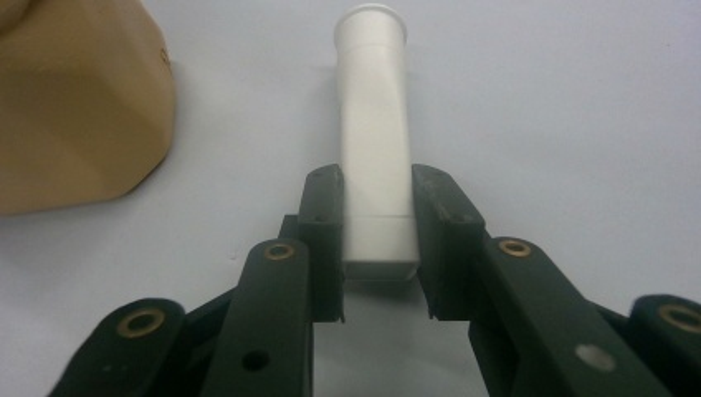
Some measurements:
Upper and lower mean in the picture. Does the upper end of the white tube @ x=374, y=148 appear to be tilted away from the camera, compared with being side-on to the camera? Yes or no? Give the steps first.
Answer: Ends: upper x=363, y=5; lower x=383, y=279
Axis, lower to upper (right, down, forward): x=-0.04, y=-0.92, z=0.40
Result: Yes
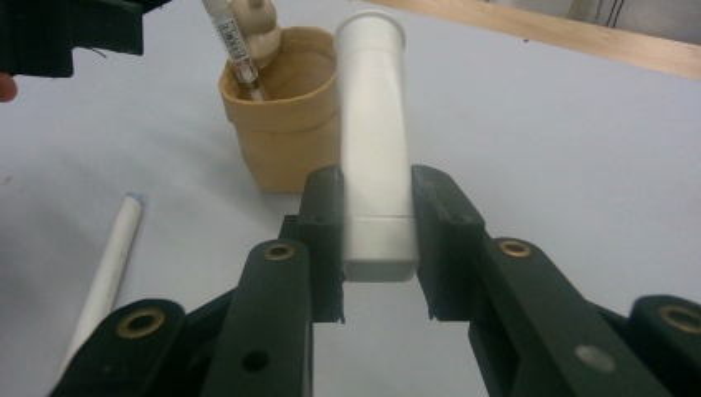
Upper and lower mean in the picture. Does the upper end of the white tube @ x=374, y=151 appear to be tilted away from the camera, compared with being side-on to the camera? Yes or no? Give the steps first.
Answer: Ends: upper x=370, y=11; lower x=379, y=280
Axis, lower to upper (right, down, forward): x=0.01, y=-0.87, z=0.49
Result: Yes
